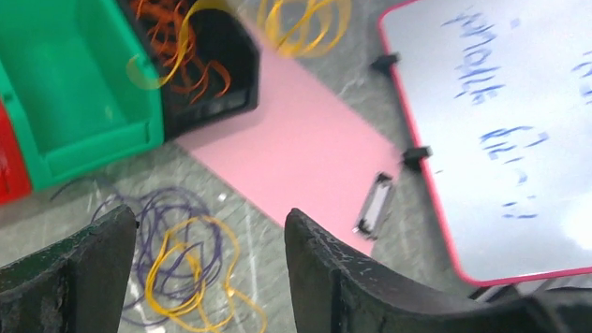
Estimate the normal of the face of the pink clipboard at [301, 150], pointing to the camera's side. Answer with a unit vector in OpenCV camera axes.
(0.54, -0.38, -0.75)

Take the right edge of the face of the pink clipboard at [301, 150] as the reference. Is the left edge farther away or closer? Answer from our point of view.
Closer

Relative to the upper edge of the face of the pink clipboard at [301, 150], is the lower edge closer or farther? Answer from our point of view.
Closer

